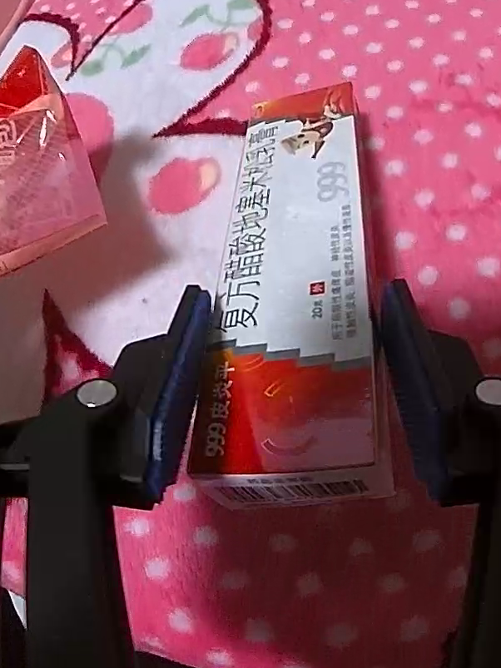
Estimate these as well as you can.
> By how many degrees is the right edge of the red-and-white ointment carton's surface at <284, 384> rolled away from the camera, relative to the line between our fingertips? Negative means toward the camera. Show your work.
Normal (right, down, forward): [-0.33, -0.47, -0.82]
Line between the fingertips: [1.00, 0.02, -0.08]
Result: -16
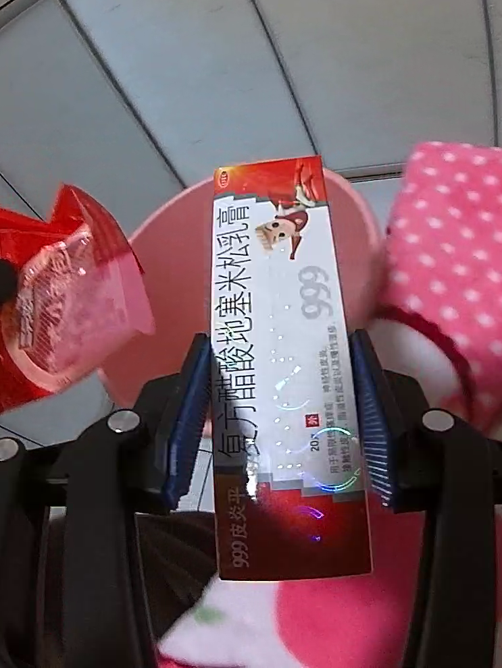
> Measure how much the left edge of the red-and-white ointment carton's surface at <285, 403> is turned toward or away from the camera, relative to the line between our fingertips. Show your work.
Normal (right, down, forward): [-0.15, -0.32, -0.94]
Line between the fingertips: [1.00, 0.01, -0.06]
Result: away from the camera by 5 deg
